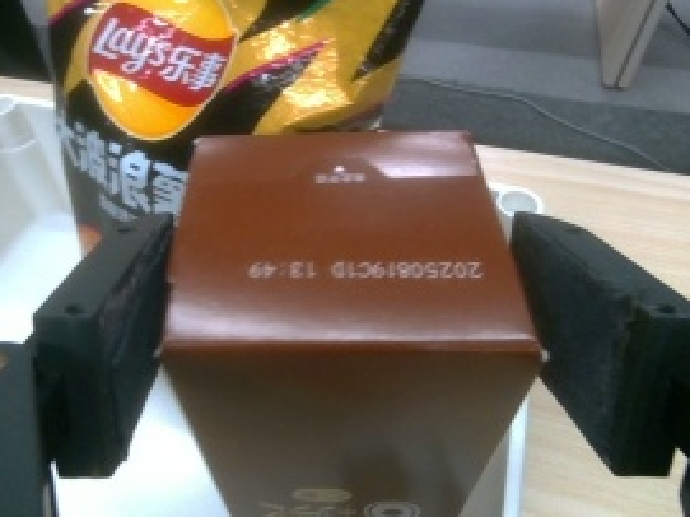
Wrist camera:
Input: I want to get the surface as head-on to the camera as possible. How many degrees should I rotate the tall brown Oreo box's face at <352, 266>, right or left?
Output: turn it left by 1°
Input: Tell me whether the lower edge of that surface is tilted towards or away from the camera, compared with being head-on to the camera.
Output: towards
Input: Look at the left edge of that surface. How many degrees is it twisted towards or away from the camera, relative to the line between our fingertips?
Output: away by 5°
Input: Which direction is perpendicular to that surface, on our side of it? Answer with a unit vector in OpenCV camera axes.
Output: x=0.00, y=-0.59, z=-0.81
